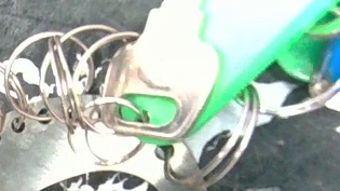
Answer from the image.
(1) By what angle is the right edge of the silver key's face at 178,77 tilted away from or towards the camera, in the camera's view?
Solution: 27° towards
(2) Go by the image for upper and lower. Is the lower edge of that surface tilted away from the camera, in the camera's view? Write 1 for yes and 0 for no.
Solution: 0
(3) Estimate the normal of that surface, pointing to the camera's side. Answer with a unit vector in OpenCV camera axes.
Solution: [-0.45, -0.11, -0.88]
